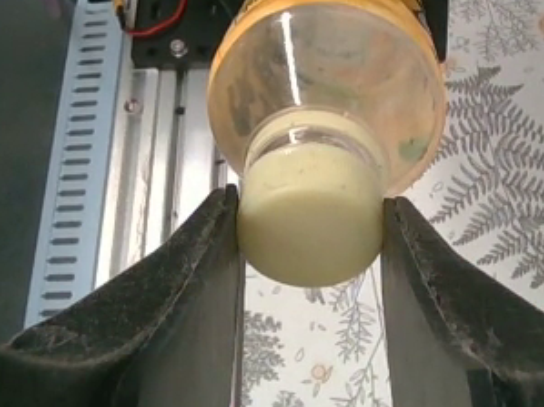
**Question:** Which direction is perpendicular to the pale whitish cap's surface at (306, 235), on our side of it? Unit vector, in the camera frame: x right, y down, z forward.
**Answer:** x=-0.02, y=0.58, z=-0.81

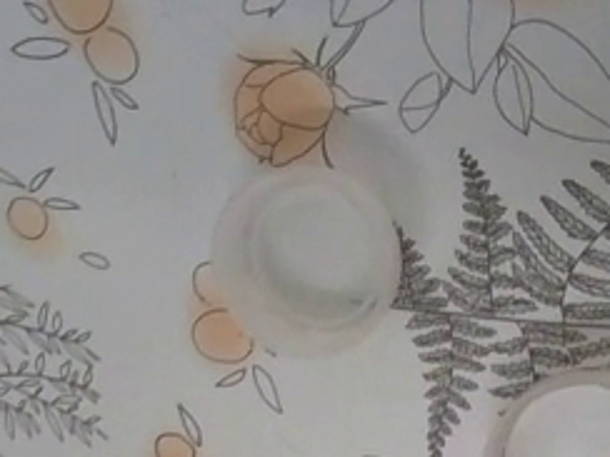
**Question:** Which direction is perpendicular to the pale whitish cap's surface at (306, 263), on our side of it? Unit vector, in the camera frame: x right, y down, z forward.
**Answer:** x=-0.40, y=0.17, z=-0.90

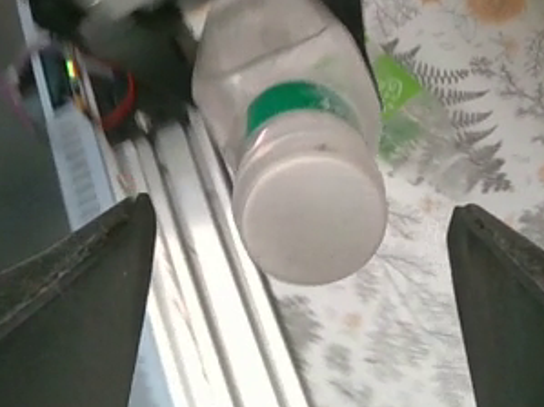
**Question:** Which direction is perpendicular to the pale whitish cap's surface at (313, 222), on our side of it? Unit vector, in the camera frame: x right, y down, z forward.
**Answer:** x=0.05, y=0.38, z=-0.92

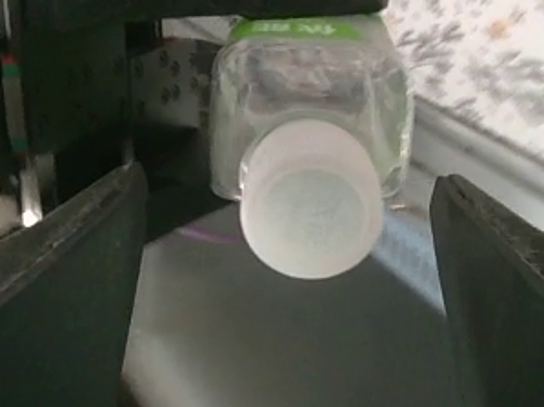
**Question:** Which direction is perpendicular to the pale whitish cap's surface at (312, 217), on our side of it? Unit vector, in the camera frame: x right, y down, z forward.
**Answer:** x=-0.09, y=0.43, z=-0.90

